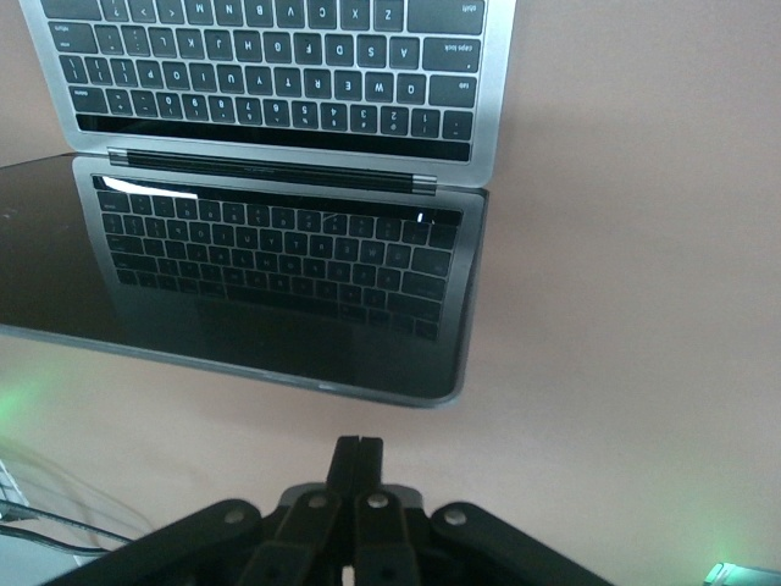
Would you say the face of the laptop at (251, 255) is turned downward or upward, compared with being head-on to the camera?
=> Up.
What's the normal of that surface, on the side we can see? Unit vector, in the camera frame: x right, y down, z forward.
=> x=0.03, y=-0.88, z=-0.47
